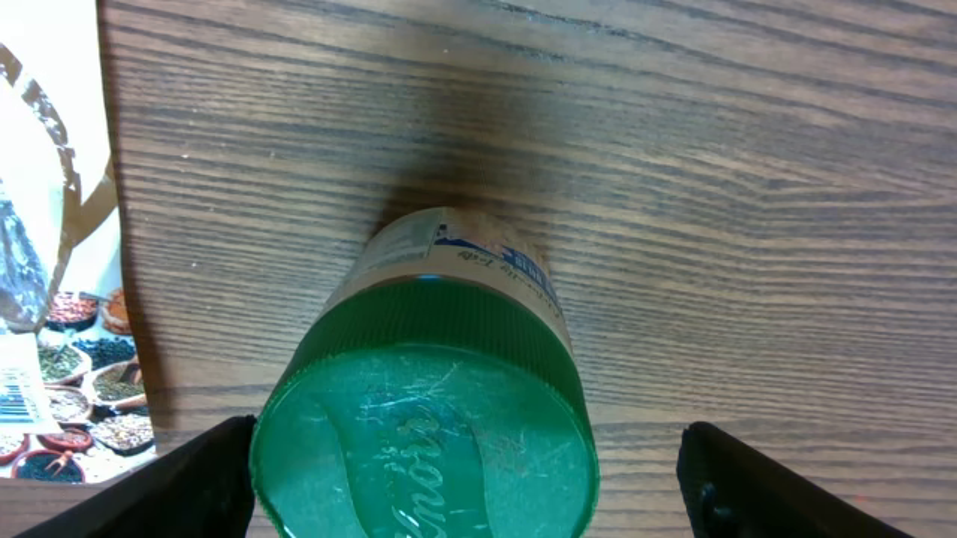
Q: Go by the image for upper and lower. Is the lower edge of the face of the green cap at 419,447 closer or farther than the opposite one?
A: farther
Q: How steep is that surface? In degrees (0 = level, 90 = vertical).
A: 5 degrees
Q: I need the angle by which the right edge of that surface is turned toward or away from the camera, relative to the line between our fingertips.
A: 0 degrees
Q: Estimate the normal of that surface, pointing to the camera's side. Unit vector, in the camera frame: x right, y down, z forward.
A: [0.01, 0.29, -0.96]
